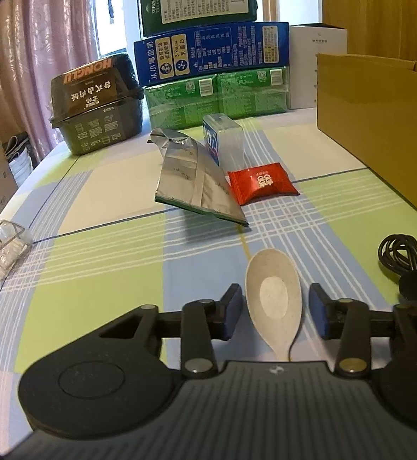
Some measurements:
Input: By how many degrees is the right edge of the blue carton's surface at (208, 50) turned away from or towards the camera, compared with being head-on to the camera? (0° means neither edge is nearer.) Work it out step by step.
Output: Normal (right, down, forward): x=0.09, y=0.61, z=-0.78
Result: Away by 3 degrees
